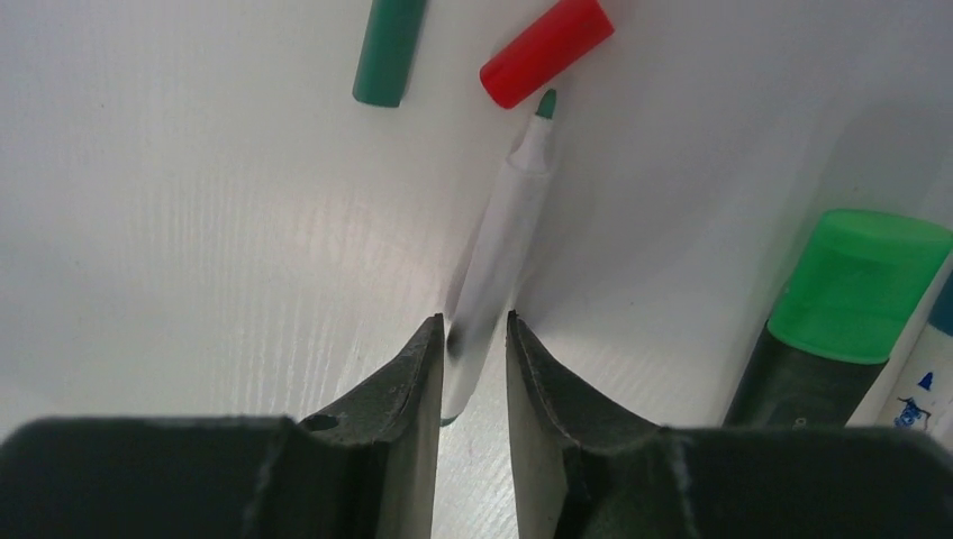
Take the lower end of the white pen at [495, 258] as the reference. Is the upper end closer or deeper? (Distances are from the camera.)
closer
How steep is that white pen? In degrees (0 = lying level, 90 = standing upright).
0 degrees
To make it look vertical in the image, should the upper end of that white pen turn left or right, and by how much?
turn it 18 degrees left
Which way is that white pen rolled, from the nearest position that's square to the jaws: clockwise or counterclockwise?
clockwise
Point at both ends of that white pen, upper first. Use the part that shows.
[551, 89] and [441, 424]
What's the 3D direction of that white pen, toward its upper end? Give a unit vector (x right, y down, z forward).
[0.26, -0.83, -0.49]
